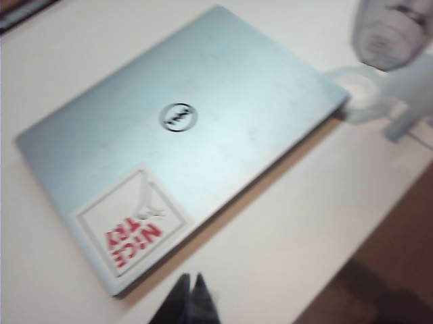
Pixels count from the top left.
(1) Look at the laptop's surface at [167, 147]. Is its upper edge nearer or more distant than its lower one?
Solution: More distant
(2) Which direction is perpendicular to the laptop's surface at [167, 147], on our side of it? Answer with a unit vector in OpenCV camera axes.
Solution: [-0.10, -0.45, -0.89]
